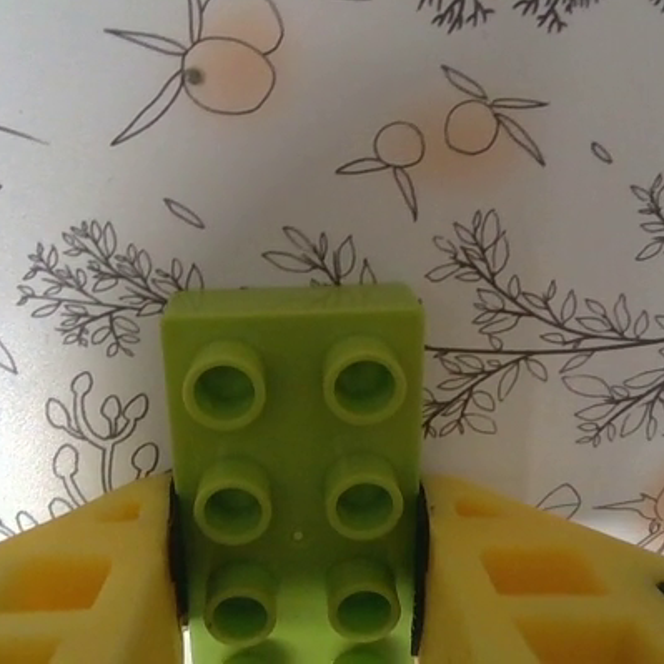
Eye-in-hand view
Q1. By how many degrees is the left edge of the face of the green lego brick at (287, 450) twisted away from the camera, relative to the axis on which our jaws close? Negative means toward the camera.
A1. 0

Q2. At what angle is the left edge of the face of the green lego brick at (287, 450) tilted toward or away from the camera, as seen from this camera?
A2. 0°

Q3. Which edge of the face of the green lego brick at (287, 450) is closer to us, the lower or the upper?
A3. upper

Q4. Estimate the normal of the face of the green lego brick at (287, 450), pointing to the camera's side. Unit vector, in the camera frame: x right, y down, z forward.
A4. (0.06, 0.33, -0.94)

